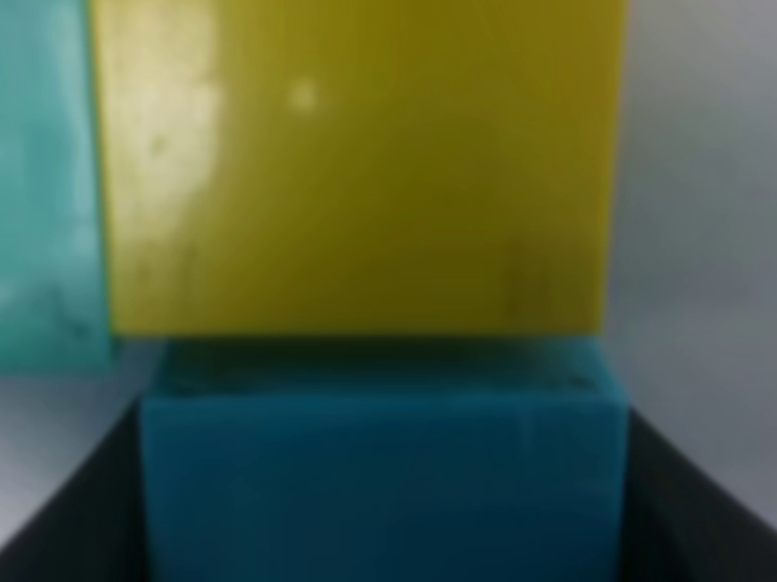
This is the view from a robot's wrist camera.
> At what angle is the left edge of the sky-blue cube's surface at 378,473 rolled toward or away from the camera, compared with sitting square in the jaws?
Away from the camera by 1°
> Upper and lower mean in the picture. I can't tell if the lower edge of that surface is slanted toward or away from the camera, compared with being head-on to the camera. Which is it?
Away from the camera
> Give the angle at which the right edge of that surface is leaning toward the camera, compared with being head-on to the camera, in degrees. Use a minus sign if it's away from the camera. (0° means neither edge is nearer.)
-3
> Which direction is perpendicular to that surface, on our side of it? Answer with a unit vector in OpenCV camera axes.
[0.05, 0.38, -0.92]
